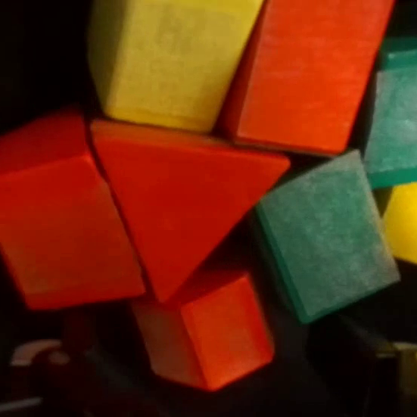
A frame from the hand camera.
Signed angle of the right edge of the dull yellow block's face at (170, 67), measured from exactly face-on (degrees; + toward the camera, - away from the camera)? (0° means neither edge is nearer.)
-8
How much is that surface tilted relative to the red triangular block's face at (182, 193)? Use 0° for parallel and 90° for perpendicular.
4 degrees
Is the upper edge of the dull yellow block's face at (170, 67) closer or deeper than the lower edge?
Closer
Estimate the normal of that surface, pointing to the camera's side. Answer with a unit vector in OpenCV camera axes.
[0.19, 0.44, -0.88]
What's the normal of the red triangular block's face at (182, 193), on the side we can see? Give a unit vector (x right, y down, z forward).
[0.19, 0.37, -0.91]
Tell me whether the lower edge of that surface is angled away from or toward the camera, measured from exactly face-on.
Away
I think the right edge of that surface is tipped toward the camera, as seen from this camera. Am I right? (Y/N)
N
